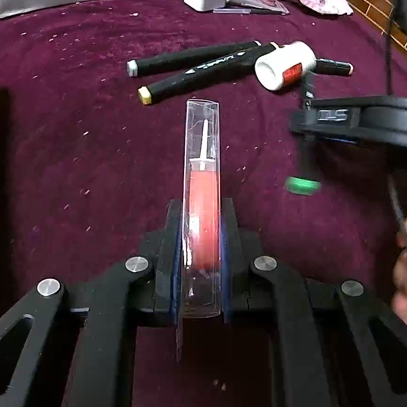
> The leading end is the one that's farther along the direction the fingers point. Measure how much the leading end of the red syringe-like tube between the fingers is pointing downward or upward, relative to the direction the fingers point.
up by 35°
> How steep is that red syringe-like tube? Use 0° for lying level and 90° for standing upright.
1°
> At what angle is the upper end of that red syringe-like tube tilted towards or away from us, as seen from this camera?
away by 29°
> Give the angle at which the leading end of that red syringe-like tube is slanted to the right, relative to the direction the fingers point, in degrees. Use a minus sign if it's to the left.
1
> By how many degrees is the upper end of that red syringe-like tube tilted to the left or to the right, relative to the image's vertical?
0°
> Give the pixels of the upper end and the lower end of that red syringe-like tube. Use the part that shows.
(202, 99) and (200, 318)
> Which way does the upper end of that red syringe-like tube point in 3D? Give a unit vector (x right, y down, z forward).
(0.00, -0.90, 0.44)
